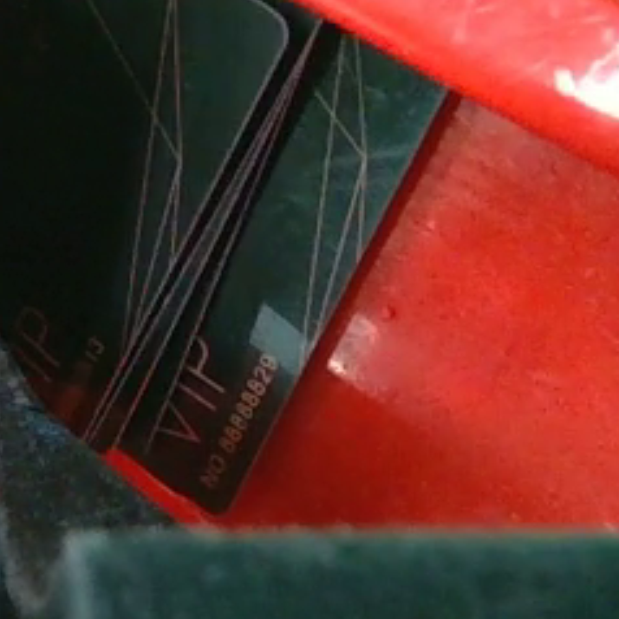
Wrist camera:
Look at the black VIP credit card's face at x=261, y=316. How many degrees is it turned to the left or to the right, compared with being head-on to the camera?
18 deg left
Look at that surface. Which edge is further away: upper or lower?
lower
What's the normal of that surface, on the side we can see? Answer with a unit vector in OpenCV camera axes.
(-0.26, 0.30, -0.92)
